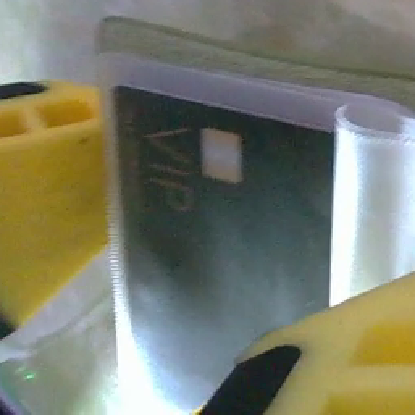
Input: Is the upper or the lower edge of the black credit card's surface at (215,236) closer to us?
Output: upper
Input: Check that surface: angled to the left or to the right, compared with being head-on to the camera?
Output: left
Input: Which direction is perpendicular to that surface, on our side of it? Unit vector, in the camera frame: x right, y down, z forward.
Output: x=-0.66, y=0.39, z=-0.64
